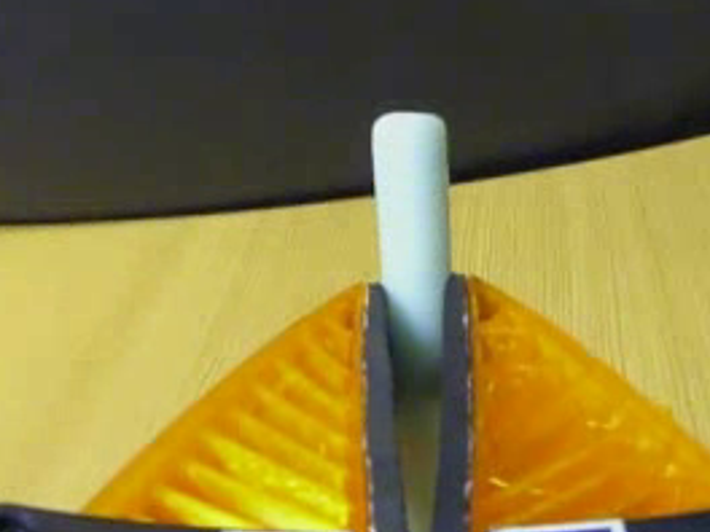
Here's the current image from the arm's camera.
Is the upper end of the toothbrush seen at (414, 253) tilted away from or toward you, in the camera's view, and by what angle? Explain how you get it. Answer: Ends: upper (413, 111); lower (415, 393)
Axis, lower to upper (right, down, forward): (0.01, -1.00, 0.06)
Result: 4° away from me
